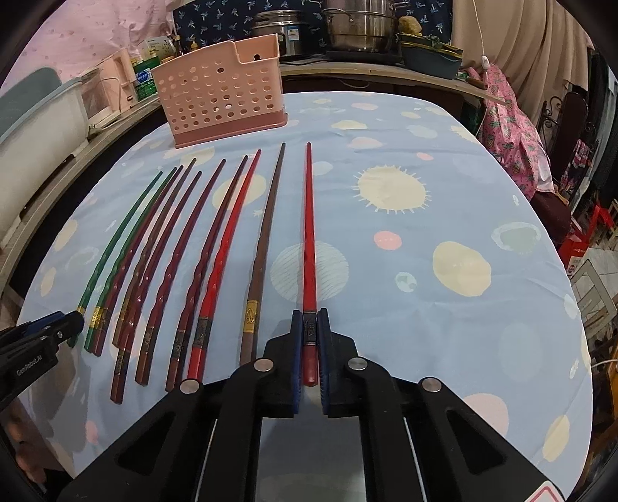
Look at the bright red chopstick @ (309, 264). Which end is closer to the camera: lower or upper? the lower end
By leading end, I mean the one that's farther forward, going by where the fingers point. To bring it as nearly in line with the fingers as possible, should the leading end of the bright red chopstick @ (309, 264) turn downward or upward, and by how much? turn it 36 degrees downward
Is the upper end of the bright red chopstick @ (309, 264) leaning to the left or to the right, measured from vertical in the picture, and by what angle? 1 degree to the left
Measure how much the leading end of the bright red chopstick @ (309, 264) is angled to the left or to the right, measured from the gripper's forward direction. 1 degree to the left
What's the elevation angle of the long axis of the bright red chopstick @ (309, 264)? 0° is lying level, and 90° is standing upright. 2 degrees
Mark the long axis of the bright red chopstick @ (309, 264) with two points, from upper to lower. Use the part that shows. (308, 143) and (310, 386)
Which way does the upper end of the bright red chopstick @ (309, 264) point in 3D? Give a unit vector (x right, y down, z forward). x=-0.01, y=-0.75, z=0.66
